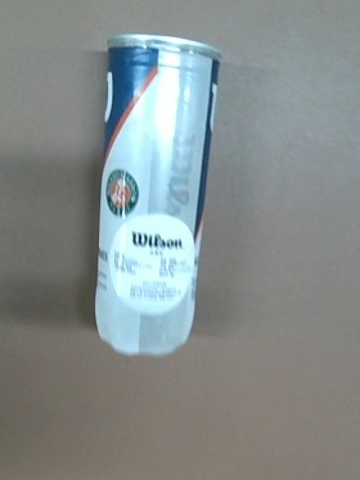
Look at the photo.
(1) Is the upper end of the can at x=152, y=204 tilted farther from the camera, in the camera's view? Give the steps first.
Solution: Ends: upper x=164, y=36; lower x=141, y=354
Axis, lower to upper (right, down, forward): [0.09, -0.98, -0.20]
Result: No.
